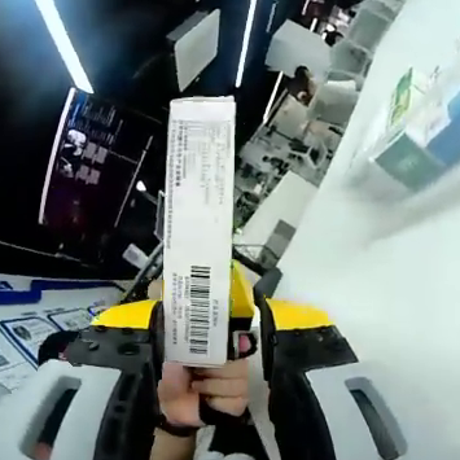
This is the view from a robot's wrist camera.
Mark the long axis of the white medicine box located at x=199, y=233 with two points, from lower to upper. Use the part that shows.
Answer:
x=198, y=368 and x=203, y=96
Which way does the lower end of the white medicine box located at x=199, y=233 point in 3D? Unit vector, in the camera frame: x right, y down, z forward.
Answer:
(-0.02, 1.00, 0.08)
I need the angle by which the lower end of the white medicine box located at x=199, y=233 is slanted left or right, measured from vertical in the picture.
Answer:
1° left
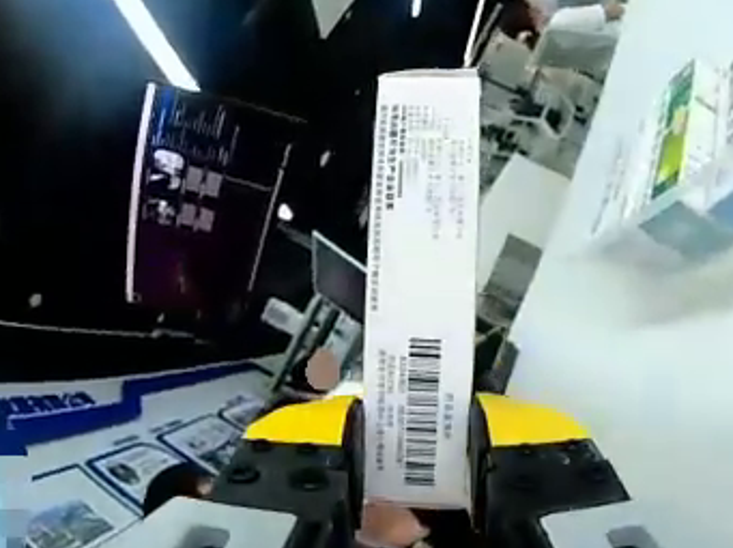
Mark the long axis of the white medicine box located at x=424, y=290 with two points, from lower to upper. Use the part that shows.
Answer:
x=416, y=510 and x=430, y=68
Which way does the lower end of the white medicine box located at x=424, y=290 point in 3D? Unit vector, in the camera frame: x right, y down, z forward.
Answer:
(-0.05, 1.00, -0.05)
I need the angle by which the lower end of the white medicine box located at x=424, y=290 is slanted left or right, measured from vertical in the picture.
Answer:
2° left
